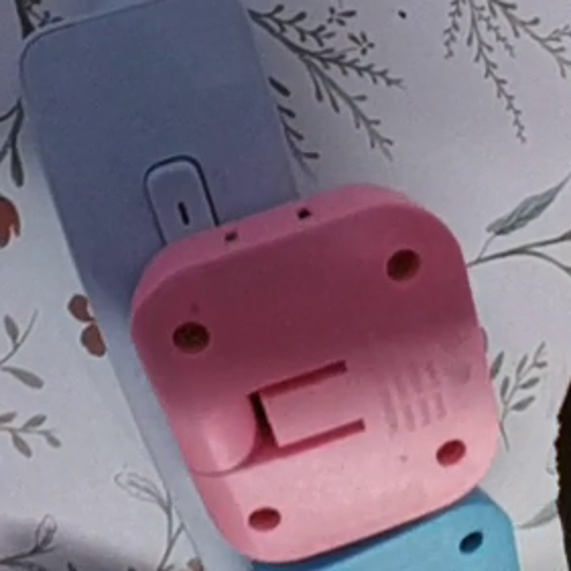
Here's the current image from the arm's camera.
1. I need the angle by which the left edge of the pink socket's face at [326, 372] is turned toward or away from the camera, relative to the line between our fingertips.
Toward by 8 degrees
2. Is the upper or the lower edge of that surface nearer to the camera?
Upper
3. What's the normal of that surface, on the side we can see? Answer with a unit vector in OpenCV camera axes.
[0.16, 0.34, -0.93]
